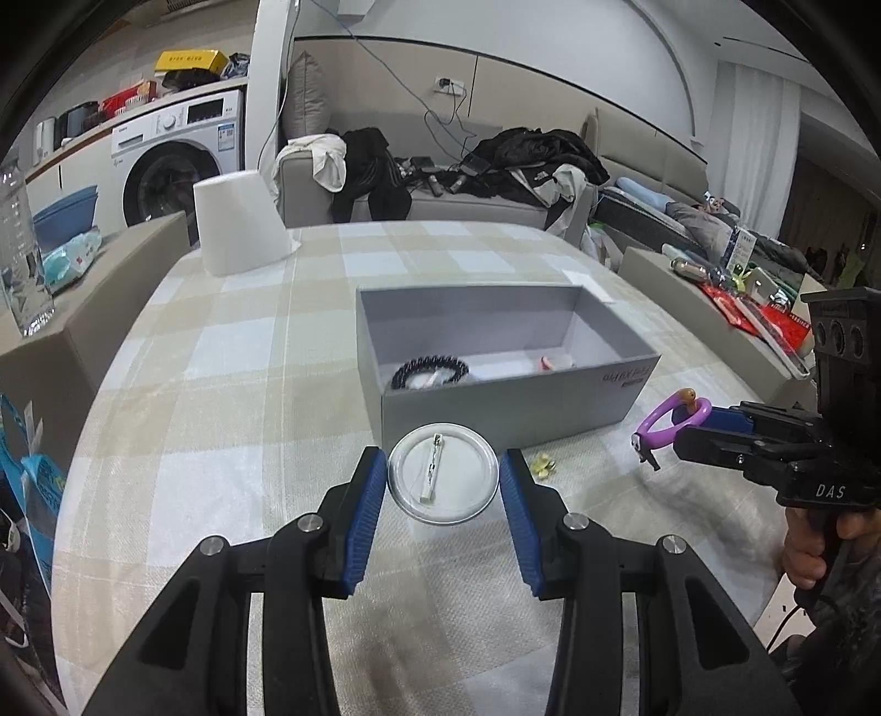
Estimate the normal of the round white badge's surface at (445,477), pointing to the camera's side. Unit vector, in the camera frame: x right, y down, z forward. x=0.04, y=-0.65, z=-0.76
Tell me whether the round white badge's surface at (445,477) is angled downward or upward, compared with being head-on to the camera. Up.
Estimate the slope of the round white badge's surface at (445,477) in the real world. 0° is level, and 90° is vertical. 13°.
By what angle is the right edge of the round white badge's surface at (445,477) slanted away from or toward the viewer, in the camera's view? 3° away.
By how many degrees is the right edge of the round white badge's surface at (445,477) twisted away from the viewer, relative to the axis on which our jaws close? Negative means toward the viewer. 1
